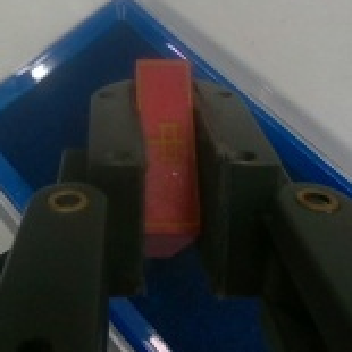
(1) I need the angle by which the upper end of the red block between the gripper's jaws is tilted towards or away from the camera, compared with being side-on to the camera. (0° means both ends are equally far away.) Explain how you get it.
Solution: Ends: upper (162, 59); lower (175, 255)
Axis, lower to upper (right, down, forward): (-0.06, -0.94, 0.33)
Result: 22 deg away from the camera.
